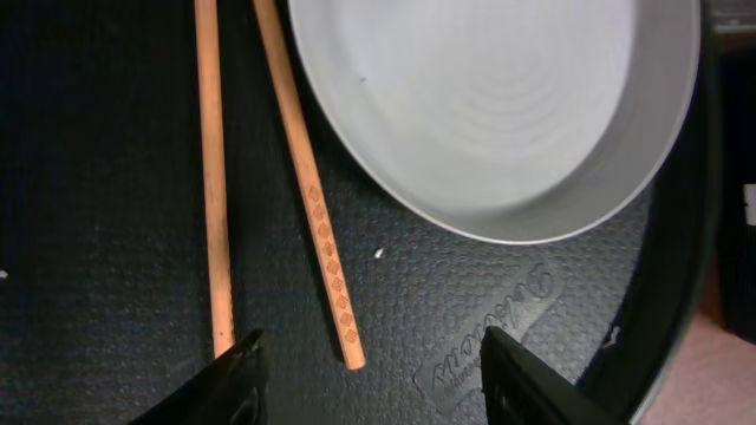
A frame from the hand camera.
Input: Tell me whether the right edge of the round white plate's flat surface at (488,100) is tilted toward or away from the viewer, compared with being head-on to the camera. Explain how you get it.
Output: Normal (right, down, forward): [0.29, 0.01, -0.96]
Result: away
